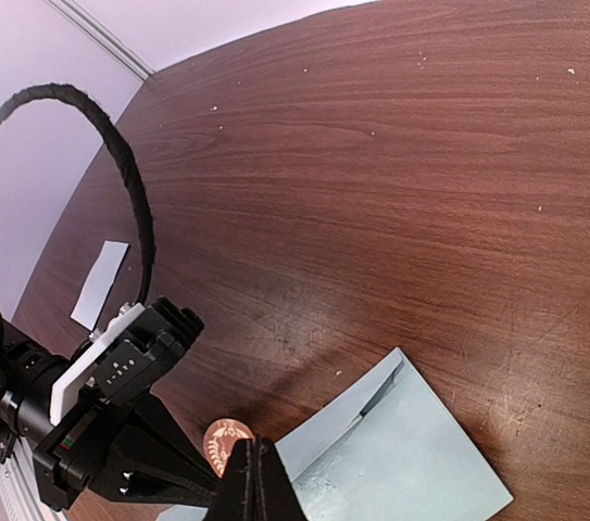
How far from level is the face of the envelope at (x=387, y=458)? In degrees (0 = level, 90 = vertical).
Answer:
0°.
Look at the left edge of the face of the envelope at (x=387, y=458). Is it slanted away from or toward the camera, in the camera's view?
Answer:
Away from the camera.
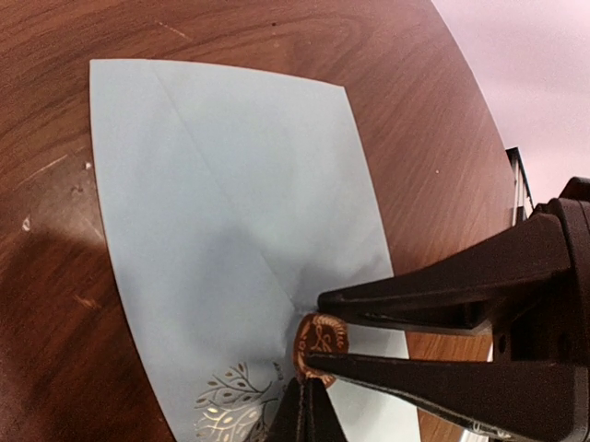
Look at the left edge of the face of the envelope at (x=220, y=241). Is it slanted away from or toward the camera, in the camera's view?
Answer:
Toward the camera.
